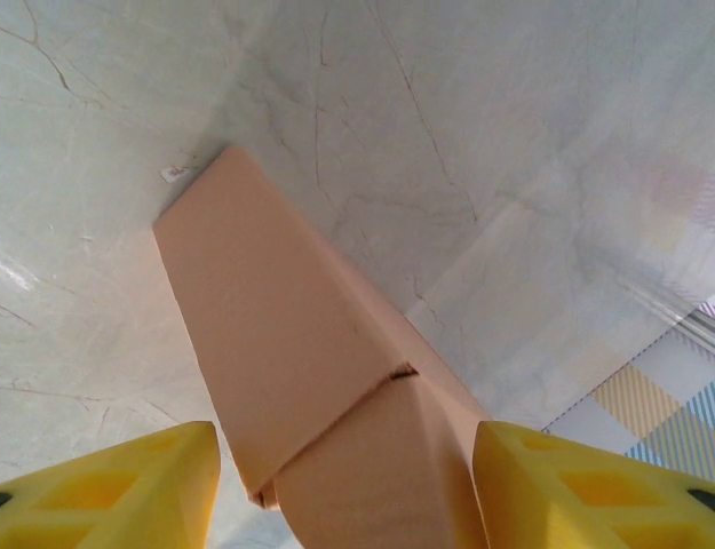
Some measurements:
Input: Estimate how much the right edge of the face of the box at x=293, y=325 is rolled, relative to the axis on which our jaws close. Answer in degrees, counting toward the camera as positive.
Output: 28
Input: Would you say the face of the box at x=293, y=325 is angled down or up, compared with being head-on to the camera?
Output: up
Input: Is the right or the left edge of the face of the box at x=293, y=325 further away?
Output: left
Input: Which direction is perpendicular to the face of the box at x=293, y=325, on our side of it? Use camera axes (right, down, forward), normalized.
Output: [-0.44, -0.41, -0.80]
